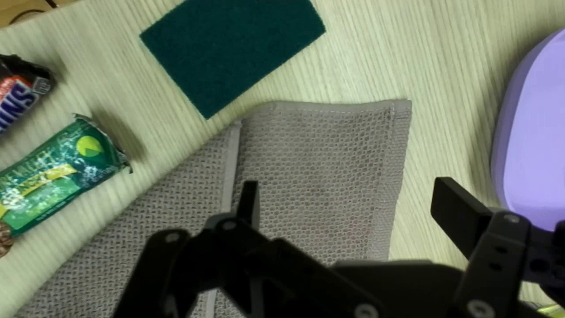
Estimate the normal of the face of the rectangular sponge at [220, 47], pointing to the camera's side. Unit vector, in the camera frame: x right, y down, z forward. [0.15, 0.24, -0.96]
